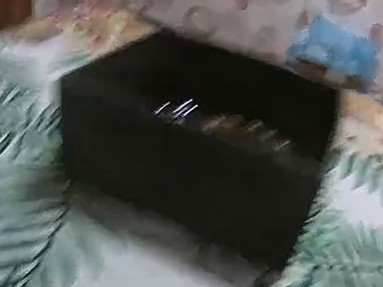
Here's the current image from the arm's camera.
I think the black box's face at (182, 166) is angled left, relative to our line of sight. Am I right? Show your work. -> Normal (right, down, forward): (-0.36, 0.42, -0.83)
Result: yes
